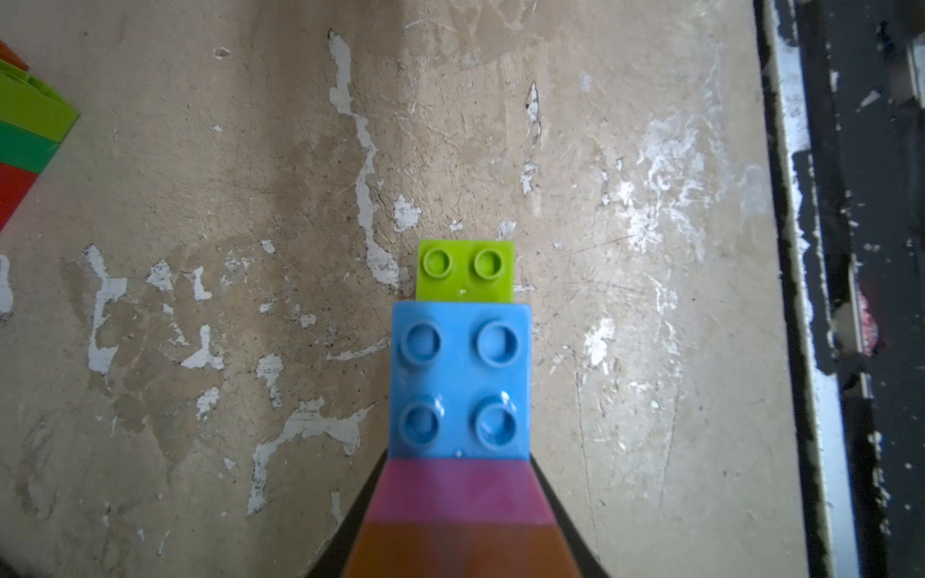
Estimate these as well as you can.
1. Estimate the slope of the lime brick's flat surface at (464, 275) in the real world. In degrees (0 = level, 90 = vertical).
1°
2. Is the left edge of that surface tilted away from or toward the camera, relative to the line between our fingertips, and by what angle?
6° away from the camera
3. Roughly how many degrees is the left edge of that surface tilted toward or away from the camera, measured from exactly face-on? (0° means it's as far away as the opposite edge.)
5° away from the camera
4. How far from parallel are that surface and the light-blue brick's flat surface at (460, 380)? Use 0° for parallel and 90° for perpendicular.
5°
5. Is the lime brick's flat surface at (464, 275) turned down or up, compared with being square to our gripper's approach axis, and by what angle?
31° up
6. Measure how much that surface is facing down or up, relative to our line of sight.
6° up
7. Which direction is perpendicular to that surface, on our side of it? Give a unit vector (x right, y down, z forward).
(-0.09, -0.06, -0.99)
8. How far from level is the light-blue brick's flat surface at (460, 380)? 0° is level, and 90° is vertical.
5°
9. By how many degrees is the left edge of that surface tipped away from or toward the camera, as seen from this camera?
1° away from the camera
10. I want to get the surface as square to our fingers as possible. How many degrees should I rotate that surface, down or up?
turn it 31° down
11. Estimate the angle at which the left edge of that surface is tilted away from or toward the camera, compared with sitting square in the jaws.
1° away from the camera
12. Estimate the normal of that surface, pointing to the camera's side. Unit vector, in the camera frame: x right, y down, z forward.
(-0.01, -0.06, -1.00)
